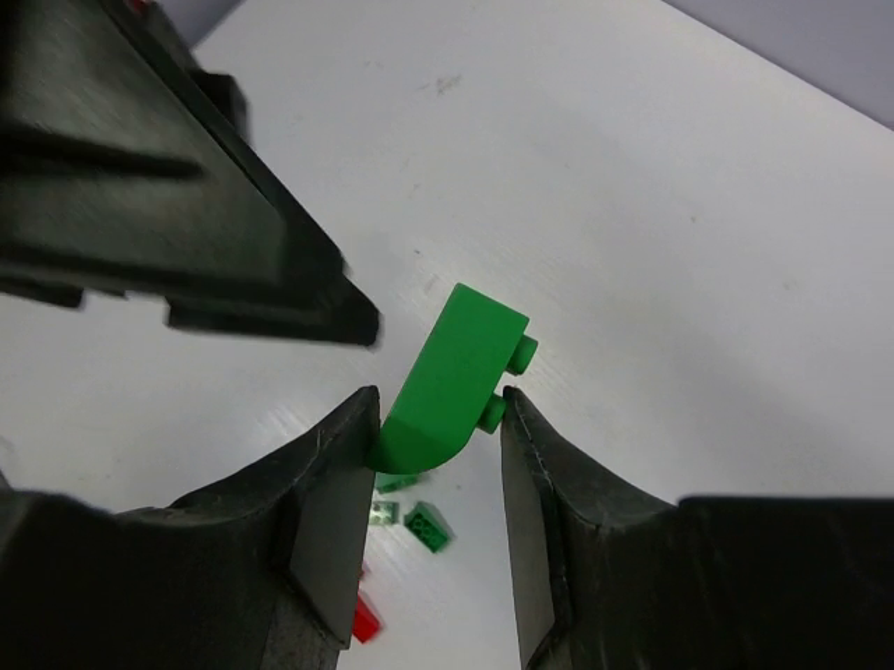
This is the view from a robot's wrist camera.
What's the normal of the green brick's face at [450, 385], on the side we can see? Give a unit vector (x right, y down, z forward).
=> x=-0.07, y=-0.11, z=-0.99
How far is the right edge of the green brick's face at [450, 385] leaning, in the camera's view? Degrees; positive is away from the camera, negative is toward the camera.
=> -4
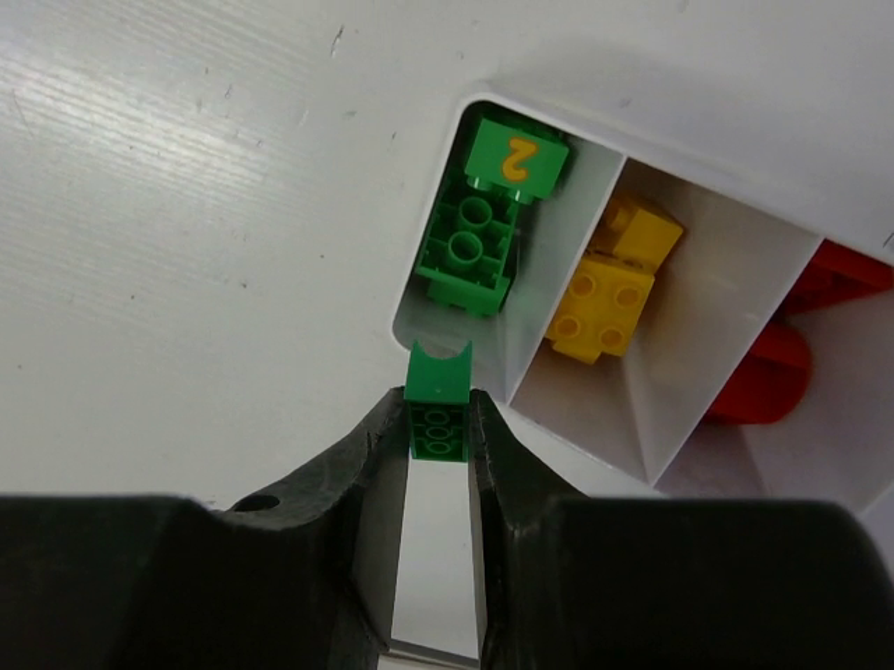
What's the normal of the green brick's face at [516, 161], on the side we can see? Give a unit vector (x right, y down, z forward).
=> x=0.08, y=0.52, z=-0.85
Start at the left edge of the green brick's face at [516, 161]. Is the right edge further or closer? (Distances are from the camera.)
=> further
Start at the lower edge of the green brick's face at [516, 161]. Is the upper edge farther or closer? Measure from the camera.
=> closer
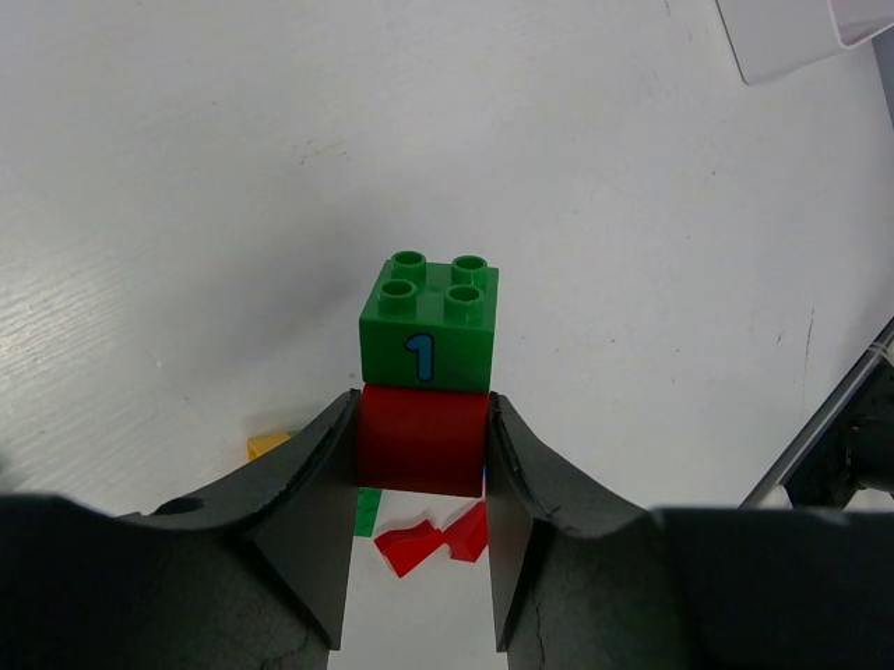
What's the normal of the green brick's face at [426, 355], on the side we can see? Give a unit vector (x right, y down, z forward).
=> x=-0.12, y=0.54, z=-0.83
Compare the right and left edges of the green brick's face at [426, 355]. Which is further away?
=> left
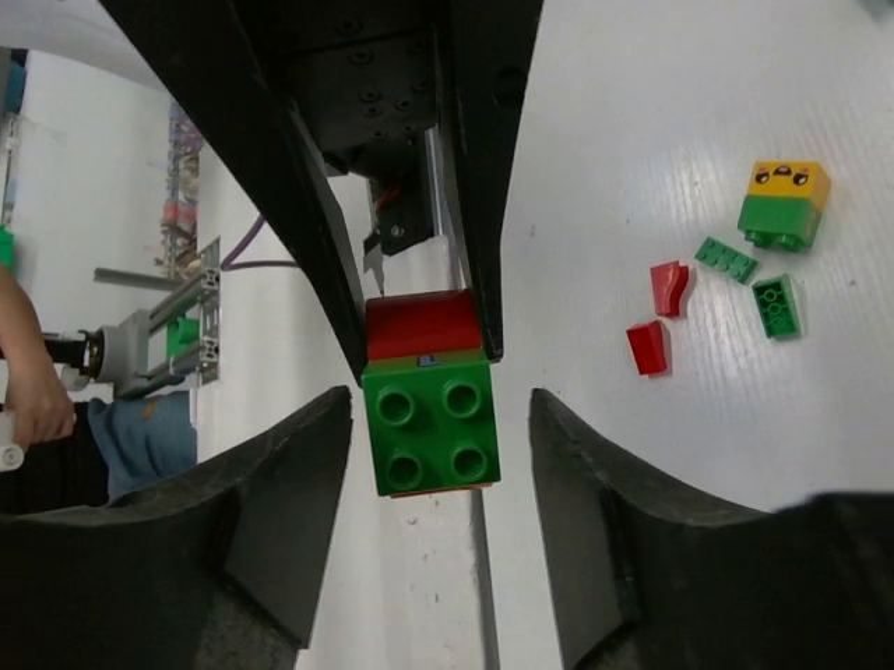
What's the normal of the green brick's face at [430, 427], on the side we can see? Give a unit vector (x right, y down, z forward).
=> x=-0.01, y=0.14, z=-0.99
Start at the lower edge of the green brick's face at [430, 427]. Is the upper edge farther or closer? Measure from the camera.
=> closer
